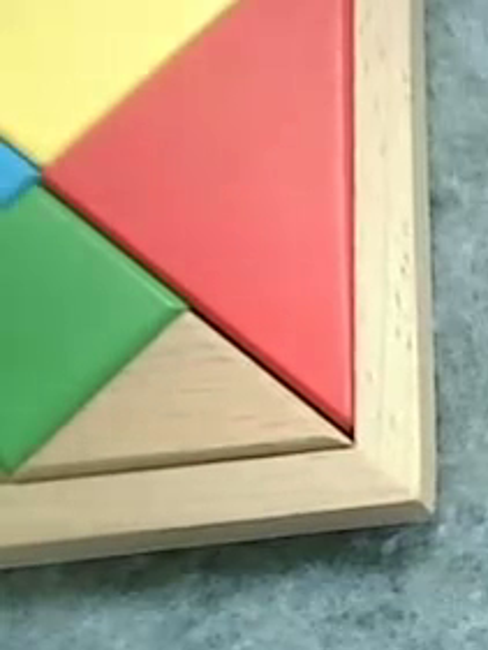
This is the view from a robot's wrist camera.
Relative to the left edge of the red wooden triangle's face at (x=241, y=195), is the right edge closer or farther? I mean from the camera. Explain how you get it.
Normal (right, down, forward): (-0.36, -0.46, -0.81)
Result: closer

